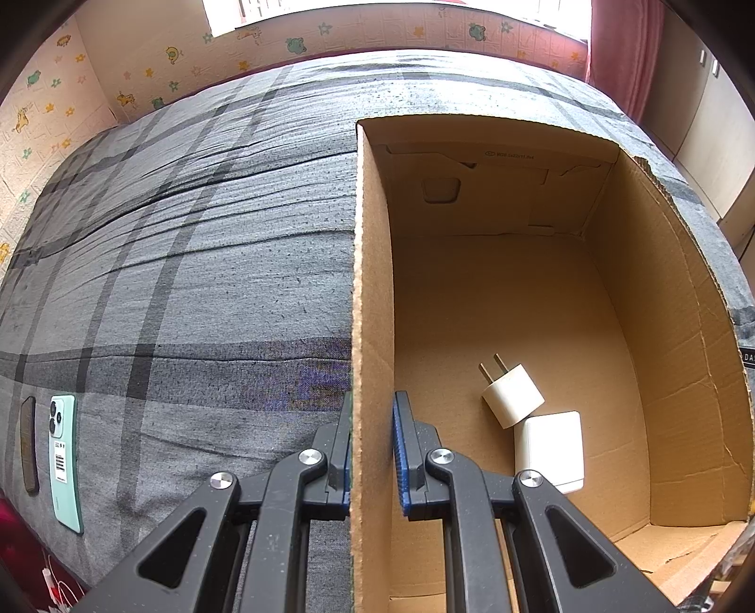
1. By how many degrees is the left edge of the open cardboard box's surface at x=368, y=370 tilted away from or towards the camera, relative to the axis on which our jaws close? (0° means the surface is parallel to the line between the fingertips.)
Towards the camera by 70°
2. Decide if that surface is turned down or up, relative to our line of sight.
Up
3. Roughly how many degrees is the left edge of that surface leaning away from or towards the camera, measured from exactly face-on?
Towards the camera by 71°
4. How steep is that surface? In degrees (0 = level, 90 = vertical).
74°
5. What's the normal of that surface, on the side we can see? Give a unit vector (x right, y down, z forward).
x=0.95, y=-0.17, z=-0.26
